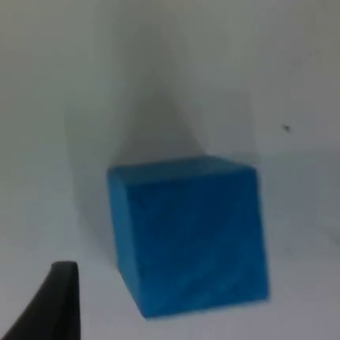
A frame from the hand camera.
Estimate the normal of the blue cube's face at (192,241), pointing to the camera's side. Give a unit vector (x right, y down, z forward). [0.27, 0.04, -0.96]
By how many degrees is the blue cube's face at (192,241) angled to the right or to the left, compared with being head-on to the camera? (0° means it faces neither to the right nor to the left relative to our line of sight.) Right by 18°.
